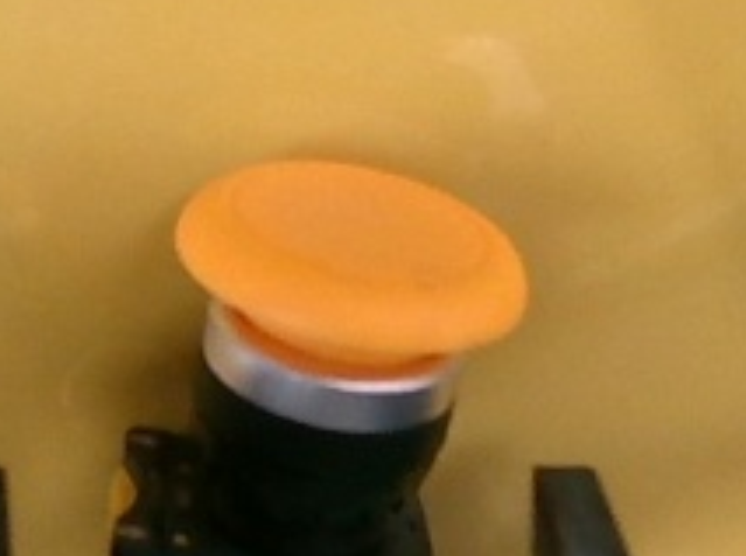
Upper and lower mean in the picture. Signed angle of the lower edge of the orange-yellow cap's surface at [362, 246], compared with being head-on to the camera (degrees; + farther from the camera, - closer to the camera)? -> -60
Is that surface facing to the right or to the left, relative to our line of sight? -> to the right
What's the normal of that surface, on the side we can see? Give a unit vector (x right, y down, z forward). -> [0.10, -0.85, -0.51]
